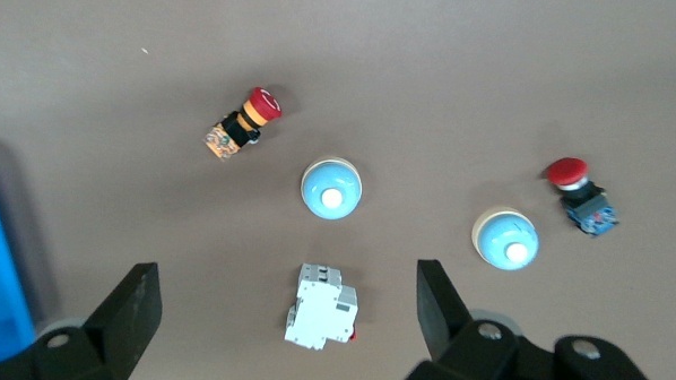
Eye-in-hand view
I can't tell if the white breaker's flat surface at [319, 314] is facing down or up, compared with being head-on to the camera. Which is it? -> Down.
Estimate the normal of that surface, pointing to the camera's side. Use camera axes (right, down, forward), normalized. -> [0.02, 0.31, -0.95]
